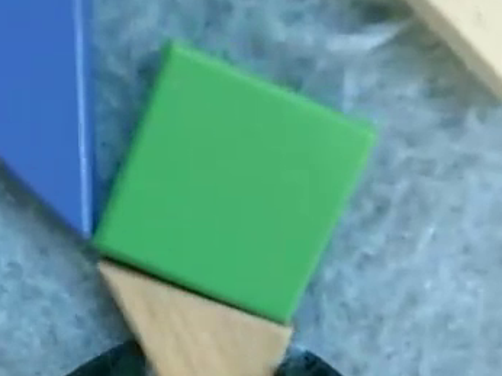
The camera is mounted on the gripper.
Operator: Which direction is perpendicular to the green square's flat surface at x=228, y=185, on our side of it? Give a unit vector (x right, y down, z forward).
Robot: [0.08, 0.17, -0.98]
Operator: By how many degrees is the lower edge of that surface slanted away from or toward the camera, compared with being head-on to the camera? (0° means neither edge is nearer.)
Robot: 10 degrees away from the camera
